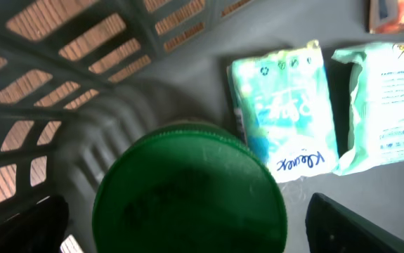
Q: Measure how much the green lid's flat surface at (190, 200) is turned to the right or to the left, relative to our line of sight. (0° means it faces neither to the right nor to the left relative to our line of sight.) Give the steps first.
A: Normal (right, down, forward): [0.05, 0.06, -1.00]
Result: 0 degrees
